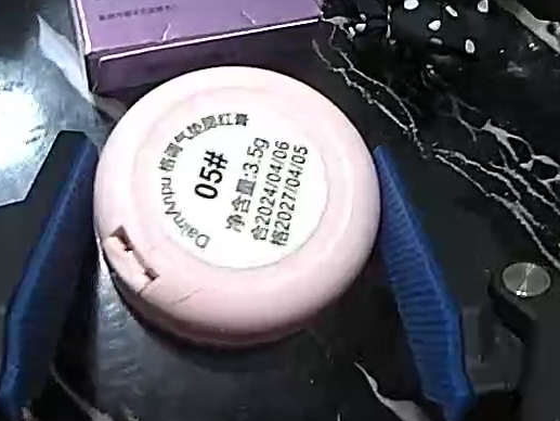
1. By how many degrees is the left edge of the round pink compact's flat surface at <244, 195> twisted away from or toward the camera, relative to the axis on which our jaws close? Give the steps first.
Normal (right, down, forward): [0.12, -0.32, -0.94]
Line between the fingertips: [1.00, -0.01, 0.09]
Result: 2 deg toward
